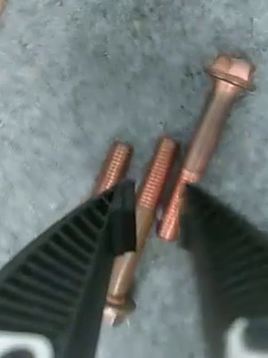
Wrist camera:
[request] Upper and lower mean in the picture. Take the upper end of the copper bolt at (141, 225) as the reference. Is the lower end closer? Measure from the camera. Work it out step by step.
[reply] Ends: lower (109, 323); upper (169, 137)
Axis, upper to lower (right, down, forward): (-0.31, 0.95, 0.10)
Result: No
